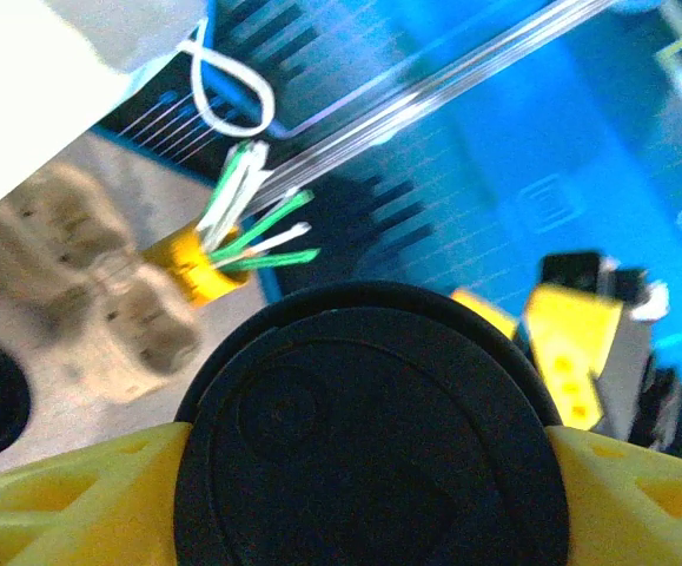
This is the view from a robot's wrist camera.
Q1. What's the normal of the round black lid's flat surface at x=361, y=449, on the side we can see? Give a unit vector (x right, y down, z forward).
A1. [-0.15, -0.43, -0.89]

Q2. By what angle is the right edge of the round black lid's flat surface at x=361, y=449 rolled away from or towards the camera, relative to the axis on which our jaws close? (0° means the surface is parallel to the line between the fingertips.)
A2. towards the camera by 6°

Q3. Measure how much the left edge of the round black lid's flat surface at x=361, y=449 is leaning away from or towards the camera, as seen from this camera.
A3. away from the camera by 7°

